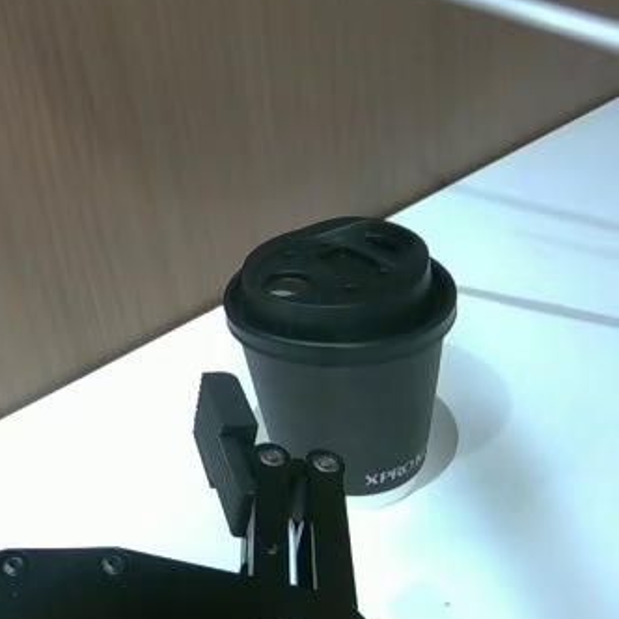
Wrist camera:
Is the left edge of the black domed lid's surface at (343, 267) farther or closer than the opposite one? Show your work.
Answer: Normal (right, down, forward): x=-0.11, y=-0.82, z=-0.57
Result: farther
